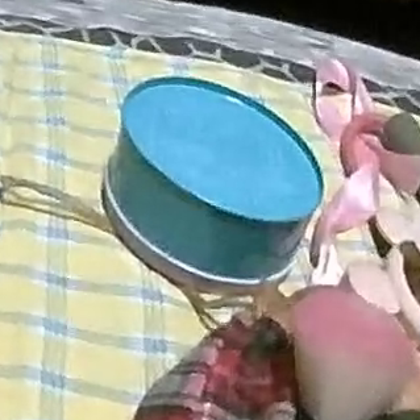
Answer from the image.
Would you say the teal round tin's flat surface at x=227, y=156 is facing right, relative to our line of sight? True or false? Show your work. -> Normal (right, down, forward): (0.31, -0.75, -0.58)
Result: True.
